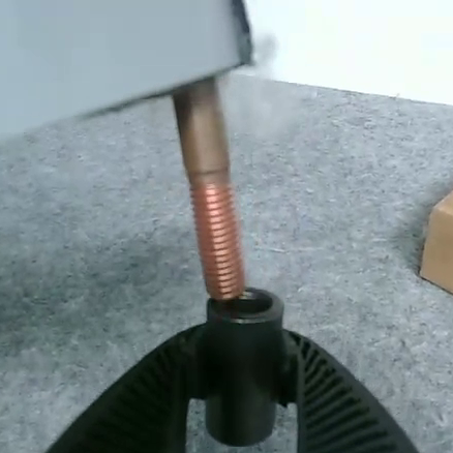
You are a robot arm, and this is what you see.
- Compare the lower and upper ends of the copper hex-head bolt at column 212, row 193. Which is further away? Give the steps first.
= Ends: lower column 227, row 299; upper column 196, row 80
Axis, upper to lower (right, down, forward): (0.11, 0.90, 0.43)
Result: Lower
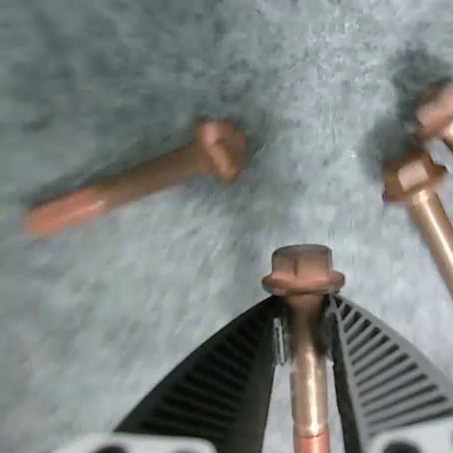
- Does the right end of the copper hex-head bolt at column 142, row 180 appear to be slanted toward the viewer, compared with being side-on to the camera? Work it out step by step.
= Ends: right column 245, row 138; left column 25, row 229
Axis, left to right (right, down, forward): (0.86, -0.33, -0.39)
Result: Yes
